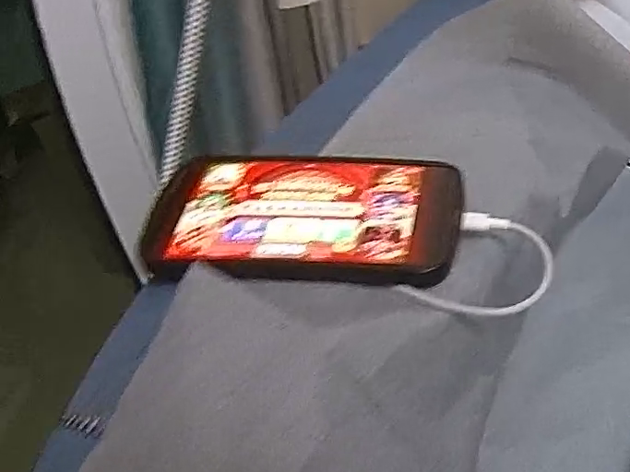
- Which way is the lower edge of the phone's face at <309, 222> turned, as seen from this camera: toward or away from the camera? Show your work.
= Normal (right, down, forward): x=-0.12, y=-0.71, z=-0.69
Result: toward the camera
